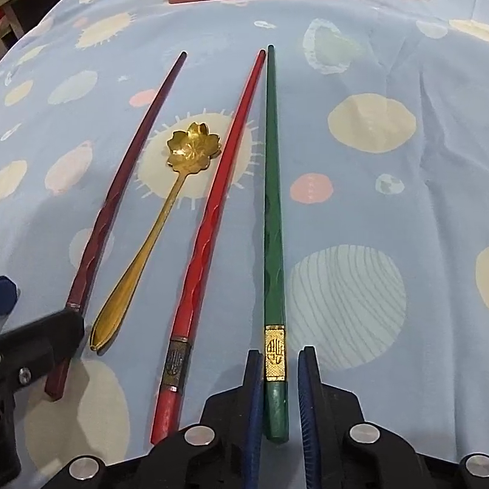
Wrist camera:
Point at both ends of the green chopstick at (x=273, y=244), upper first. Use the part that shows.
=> (x=271, y=45) and (x=277, y=443)
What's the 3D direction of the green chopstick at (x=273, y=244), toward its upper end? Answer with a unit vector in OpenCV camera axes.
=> (0.03, -0.83, 0.55)
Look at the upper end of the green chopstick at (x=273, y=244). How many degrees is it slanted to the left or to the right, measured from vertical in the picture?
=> 1° left
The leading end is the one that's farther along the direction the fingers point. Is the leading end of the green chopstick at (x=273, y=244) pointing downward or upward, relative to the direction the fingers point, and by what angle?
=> 45° up
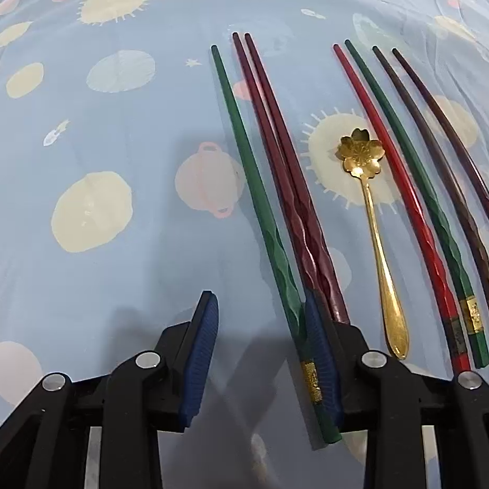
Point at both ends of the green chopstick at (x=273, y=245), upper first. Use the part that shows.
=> (x=214, y=45) and (x=331, y=443)
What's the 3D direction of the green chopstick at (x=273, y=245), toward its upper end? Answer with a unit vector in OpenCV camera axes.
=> (-0.24, -0.92, 0.33)
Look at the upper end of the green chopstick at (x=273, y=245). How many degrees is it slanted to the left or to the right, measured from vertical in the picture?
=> 16° left
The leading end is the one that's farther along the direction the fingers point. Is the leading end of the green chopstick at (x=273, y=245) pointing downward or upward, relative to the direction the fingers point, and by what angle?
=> 50° up
